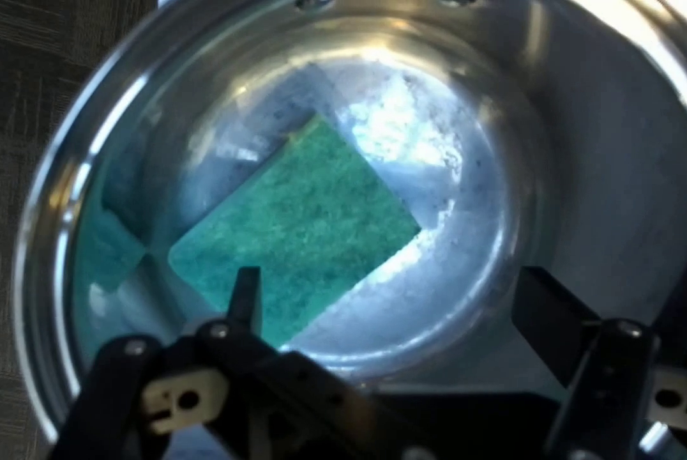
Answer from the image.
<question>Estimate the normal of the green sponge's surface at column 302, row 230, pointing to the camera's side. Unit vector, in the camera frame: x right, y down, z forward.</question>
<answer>(0.17, 0.28, -0.95)</answer>
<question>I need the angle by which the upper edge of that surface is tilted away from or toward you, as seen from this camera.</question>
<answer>16° toward.</answer>
